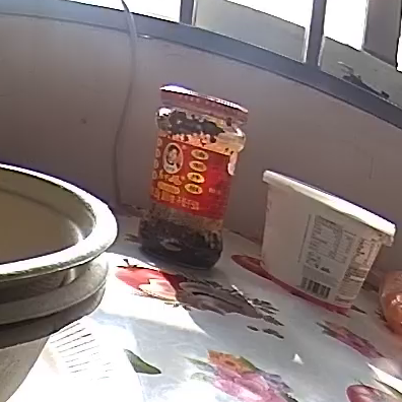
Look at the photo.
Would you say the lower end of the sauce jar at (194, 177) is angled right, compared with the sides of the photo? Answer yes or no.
No.
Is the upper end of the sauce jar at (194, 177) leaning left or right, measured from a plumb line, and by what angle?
0°.
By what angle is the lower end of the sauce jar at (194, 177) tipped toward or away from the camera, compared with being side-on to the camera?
Away from the camera by 5°.
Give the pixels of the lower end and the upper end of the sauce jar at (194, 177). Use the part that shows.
(178, 262) and (206, 93)
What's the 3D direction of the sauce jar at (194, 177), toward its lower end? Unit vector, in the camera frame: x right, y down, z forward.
x=-0.24, y=0.96, z=0.12
